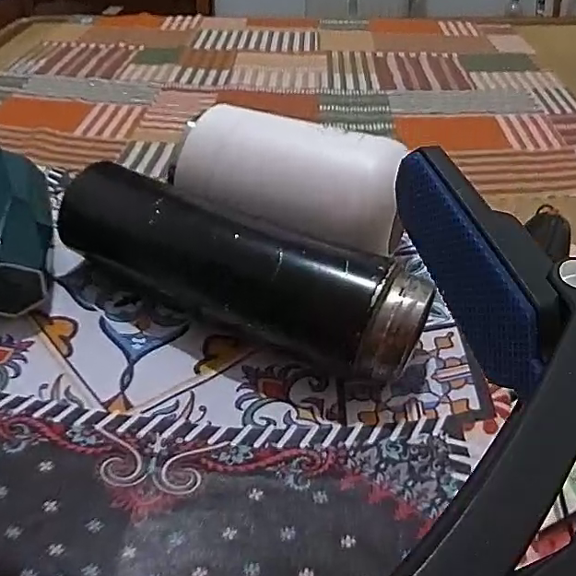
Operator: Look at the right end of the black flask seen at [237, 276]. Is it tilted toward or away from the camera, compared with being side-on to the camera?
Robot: toward
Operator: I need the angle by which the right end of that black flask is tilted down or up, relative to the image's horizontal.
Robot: 23° down
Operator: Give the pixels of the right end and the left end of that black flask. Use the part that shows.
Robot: [416, 342] and [64, 191]
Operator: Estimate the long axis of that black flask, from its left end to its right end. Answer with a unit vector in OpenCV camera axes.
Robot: [0.87, 0.38, -0.30]
